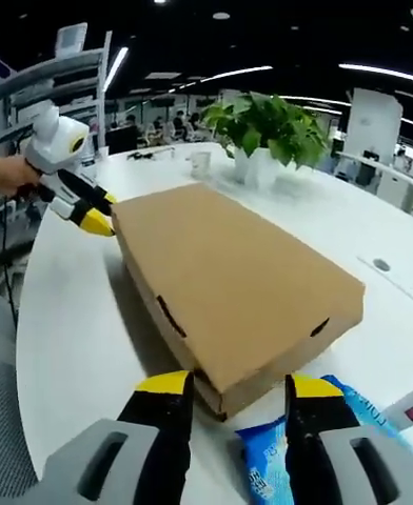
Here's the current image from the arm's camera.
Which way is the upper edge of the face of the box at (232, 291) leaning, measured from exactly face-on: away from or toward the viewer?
Away.

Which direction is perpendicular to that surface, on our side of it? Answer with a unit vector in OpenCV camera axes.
[-0.03, -0.83, -0.55]

